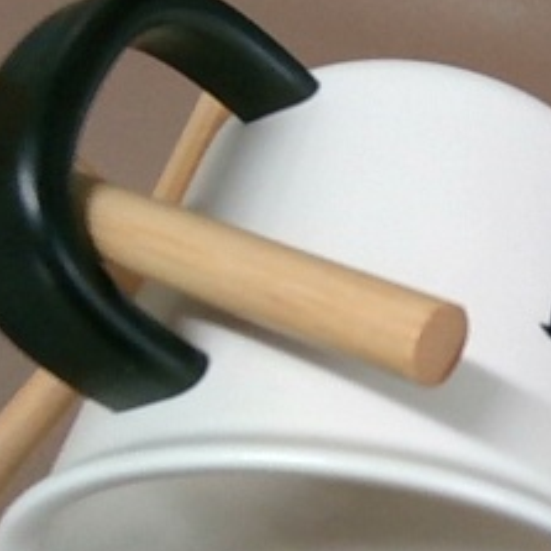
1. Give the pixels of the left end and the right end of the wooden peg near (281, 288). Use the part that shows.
(77, 212) and (461, 354)
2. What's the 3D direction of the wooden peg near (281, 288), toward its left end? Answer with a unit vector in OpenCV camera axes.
x=-0.76, y=-0.30, z=0.58
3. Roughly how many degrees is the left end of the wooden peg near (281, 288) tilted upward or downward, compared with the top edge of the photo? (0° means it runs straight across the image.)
20° up
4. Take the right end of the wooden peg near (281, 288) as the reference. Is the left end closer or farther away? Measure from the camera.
farther away
